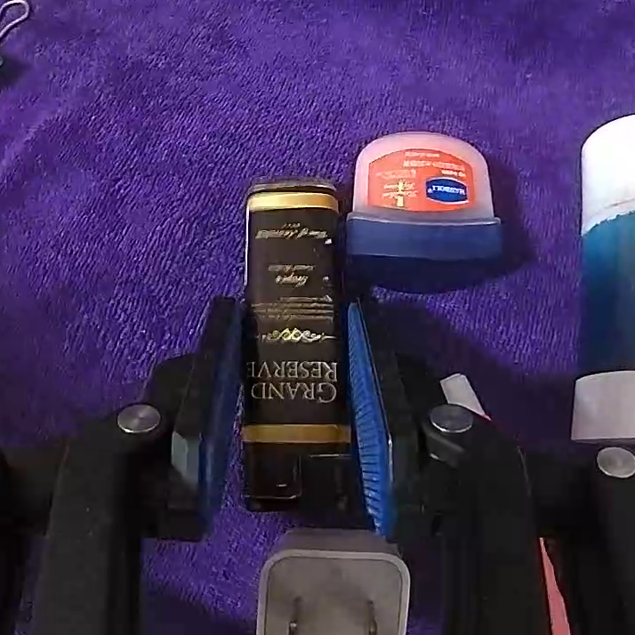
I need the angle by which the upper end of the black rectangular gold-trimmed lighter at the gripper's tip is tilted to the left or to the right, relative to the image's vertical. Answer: 3° left
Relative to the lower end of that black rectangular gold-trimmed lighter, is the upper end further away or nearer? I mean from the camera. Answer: further away
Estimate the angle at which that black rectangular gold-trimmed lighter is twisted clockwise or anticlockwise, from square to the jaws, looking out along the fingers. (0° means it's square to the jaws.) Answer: 4° anticlockwise
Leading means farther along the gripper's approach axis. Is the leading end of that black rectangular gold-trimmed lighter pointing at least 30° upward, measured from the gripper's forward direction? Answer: yep
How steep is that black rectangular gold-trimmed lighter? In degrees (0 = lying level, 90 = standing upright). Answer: 0°
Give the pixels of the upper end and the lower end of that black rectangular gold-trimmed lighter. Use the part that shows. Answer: (286, 180) and (302, 509)
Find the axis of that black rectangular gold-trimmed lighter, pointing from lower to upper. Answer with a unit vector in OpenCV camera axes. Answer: (-0.06, -0.98, 0.21)
